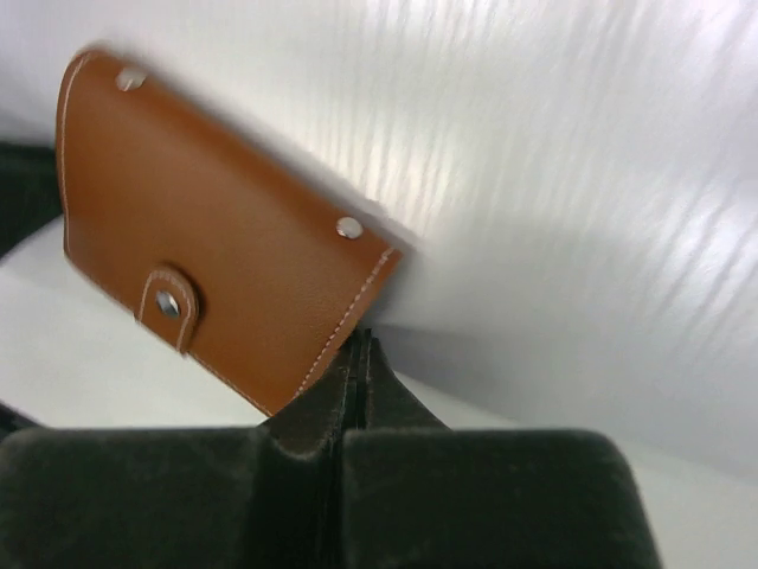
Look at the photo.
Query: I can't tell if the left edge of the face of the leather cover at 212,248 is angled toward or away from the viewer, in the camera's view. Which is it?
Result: away
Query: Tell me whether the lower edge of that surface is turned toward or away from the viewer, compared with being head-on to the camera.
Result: away
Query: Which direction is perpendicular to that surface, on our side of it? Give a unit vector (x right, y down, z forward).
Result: [-0.36, 0.38, -0.85]
